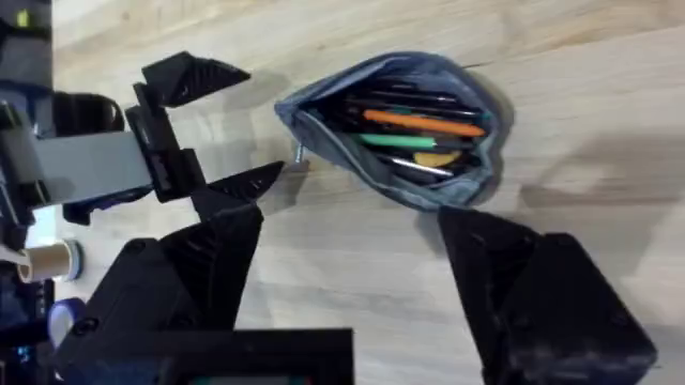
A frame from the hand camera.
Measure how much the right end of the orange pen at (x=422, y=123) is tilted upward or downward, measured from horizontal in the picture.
9° down.
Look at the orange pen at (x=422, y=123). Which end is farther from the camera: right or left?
Left.
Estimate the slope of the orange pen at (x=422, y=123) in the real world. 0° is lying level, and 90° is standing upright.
0°.
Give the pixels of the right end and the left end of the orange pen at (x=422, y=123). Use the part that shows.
(x=485, y=133) and (x=363, y=113)
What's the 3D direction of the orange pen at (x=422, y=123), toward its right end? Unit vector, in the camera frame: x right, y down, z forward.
(0.84, 0.24, -0.48)
